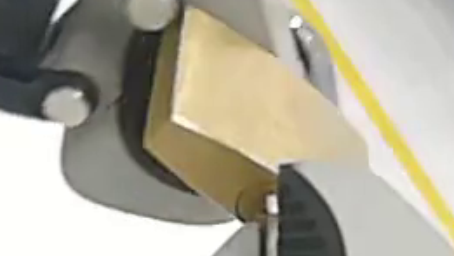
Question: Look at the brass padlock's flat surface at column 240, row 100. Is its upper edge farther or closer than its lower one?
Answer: farther

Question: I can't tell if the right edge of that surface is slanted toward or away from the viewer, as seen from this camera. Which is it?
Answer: away

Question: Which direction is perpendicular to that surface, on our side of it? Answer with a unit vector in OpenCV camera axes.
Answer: (0.48, -0.45, -0.75)

